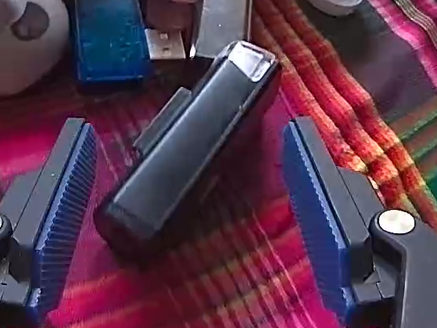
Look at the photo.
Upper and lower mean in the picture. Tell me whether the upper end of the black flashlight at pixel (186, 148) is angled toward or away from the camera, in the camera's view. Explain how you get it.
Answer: Ends: upper (257, 43); lower (112, 250)
Axis, lower to upper (right, down, forward): (0.48, -0.76, 0.44)
Result: Away.
